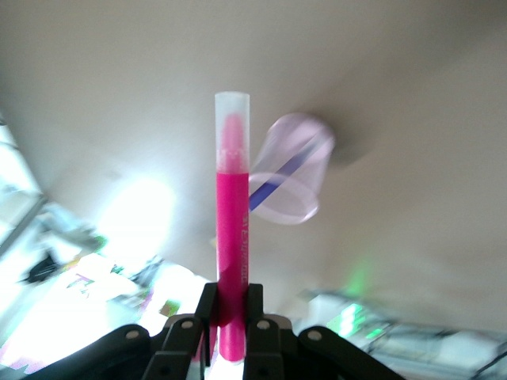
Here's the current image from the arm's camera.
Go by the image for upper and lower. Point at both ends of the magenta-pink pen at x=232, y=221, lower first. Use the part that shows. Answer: x=232, y=361 and x=232, y=92
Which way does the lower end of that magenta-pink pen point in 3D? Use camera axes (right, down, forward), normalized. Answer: x=-0.01, y=0.99, z=0.11
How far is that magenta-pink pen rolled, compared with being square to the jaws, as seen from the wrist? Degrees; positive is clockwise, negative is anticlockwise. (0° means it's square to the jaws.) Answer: 1
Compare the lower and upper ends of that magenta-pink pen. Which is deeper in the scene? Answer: lower
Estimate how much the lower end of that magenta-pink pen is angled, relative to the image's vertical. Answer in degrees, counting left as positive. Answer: 0
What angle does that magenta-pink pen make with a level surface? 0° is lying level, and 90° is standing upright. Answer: 48 degrees
